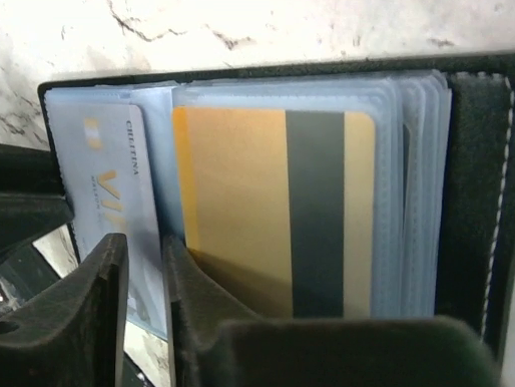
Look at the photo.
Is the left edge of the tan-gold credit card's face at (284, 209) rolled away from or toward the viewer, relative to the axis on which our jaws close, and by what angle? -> away from the viewer by 47 deg
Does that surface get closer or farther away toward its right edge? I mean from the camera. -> closer
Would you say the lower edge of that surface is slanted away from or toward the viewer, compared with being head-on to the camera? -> away from the viewer
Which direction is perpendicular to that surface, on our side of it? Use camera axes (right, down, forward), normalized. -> [-0.58, 0.28, -0.77]
